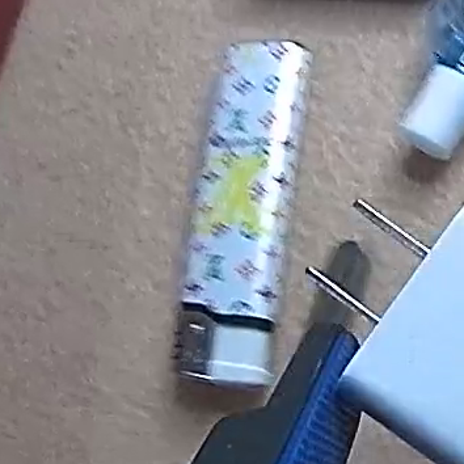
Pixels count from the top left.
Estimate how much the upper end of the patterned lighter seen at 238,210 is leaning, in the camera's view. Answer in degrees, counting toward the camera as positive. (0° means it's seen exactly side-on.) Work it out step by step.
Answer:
Ends: upper 270,38; lower 216,383
Axis, lower to upper (right, down, forward): x=0.16, y=-0.95, z=0.26
Result: -17
